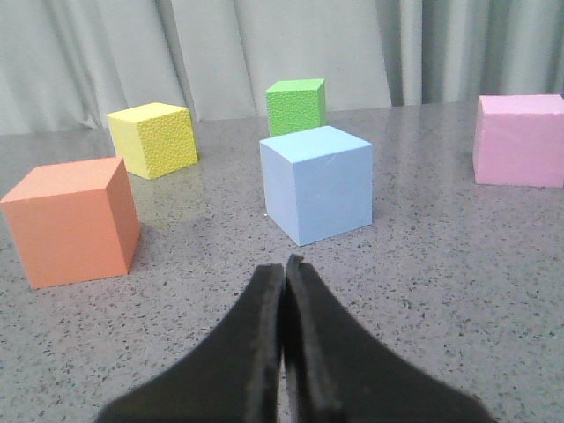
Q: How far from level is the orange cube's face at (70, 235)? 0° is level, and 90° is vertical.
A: 90 deg
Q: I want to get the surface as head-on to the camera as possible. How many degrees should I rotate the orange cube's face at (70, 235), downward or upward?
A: Turn it upward by 29 deg
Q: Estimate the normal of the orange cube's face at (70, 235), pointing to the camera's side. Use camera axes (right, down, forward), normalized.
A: x=0.17, y=0.44, z=-0.88
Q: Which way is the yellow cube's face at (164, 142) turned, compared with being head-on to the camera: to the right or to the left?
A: To the right
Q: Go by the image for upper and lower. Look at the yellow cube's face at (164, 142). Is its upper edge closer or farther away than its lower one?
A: Closer
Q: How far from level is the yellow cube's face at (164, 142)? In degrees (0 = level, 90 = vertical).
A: 90 deg
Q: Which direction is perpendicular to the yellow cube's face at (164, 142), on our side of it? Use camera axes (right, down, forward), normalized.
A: x=0.72, y=0.26, z=-0.64
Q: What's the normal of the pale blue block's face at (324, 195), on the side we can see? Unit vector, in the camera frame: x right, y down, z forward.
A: x=0.39, y=0.38, z=-0.84
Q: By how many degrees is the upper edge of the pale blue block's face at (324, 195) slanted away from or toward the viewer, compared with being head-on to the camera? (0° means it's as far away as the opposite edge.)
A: Toward the viewer by 23 deg
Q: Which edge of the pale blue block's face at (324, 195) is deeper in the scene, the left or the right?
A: The right edge
